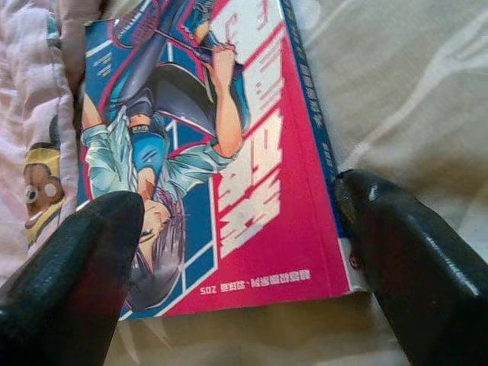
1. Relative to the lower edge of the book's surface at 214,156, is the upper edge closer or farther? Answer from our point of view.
farther
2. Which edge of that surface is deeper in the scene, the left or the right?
the left edge
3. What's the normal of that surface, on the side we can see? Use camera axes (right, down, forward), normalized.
x=-0.55, y=-0.23, z=-0.81
